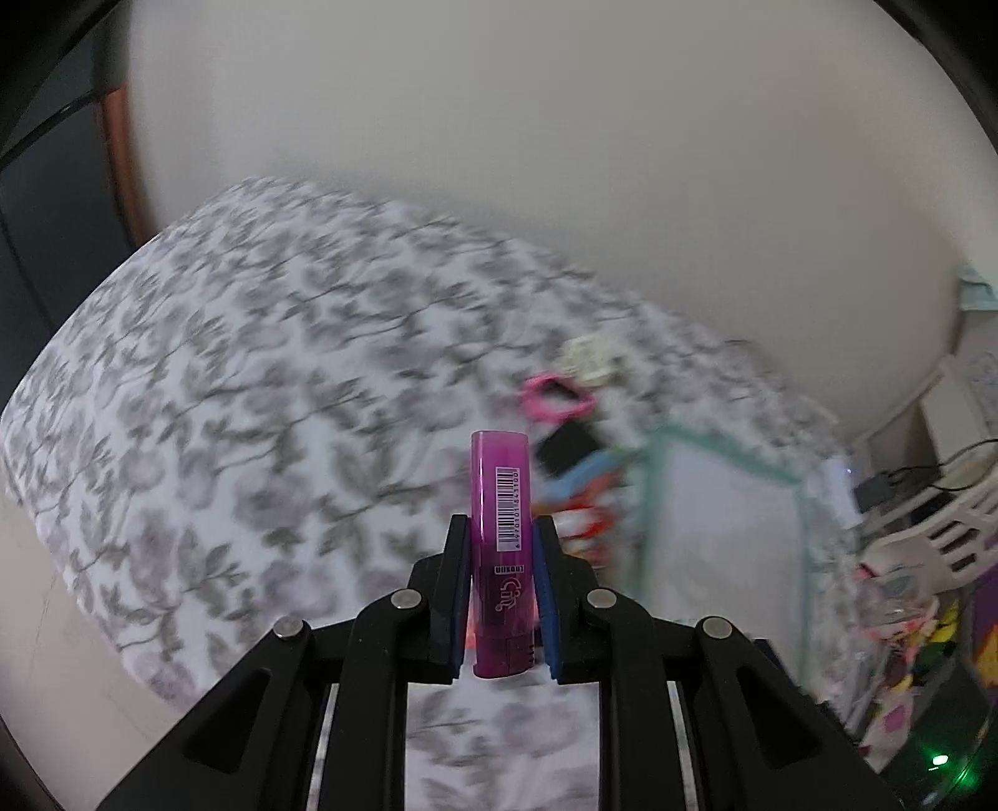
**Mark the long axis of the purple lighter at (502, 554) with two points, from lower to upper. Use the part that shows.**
(506, 677) and (498, 430)

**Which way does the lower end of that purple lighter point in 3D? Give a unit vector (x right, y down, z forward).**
x=0.03, y=0.95, z=-0.30

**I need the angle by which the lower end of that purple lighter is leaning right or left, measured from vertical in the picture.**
2° right

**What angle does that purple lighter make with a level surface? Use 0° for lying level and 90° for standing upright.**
16°

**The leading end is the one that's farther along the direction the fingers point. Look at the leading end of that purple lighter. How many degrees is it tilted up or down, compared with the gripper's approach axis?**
60° up

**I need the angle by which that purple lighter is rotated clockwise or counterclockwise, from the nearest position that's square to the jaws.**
2° counterclockwise

